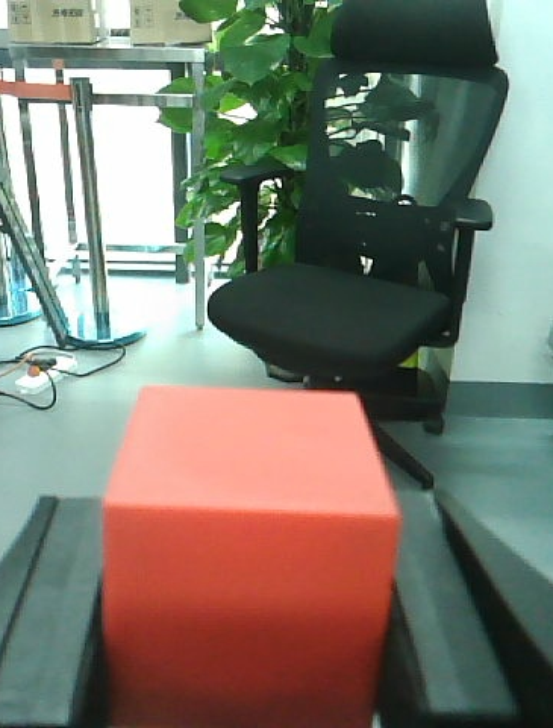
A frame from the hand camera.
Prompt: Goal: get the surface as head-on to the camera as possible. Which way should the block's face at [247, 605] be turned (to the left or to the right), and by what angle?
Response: Turn it left by 1°

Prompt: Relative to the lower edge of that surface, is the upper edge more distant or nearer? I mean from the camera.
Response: Nearer

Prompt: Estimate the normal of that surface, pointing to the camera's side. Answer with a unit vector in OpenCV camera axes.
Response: x=0.05, y=0.39, z=-0.92

